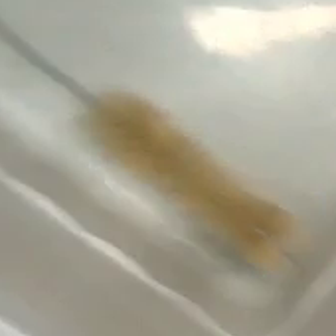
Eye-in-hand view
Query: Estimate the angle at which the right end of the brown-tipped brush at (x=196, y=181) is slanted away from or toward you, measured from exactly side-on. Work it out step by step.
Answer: Ends: right (x=289, y=254); left (x=94, y=101)
Axis, left to right (right, down, forward): [0.76, 0.65, 0.01]
Result: 2 degrees away from me
